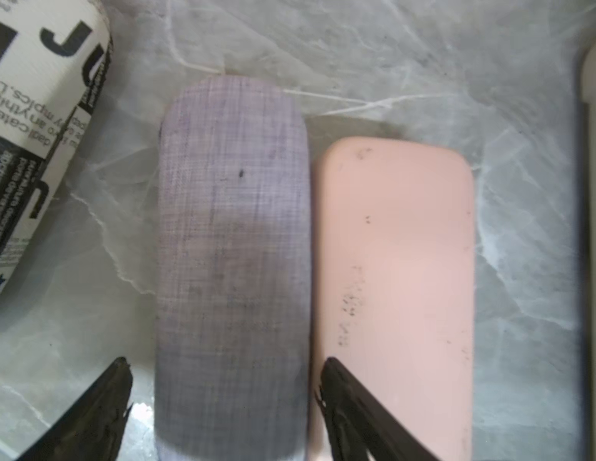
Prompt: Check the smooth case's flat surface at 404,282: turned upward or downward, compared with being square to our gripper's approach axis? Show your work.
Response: Normal (right, down, forward): [0.36, -0.04, -0.93]
Fingers: [-0.24, -0.46, 0.85]
Result: Upward

